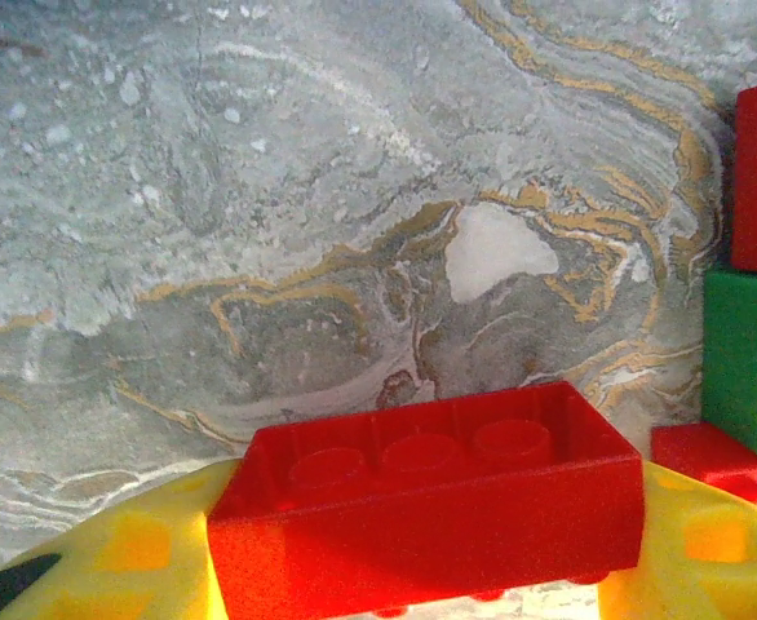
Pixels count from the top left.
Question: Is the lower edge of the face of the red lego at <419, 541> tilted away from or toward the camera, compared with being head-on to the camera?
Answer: away

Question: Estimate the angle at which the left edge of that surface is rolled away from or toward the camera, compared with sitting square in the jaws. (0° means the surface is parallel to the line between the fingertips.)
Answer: toward by 4°

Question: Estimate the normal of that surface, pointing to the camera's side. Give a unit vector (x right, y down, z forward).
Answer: (-0.02, 0.16, -0.99)

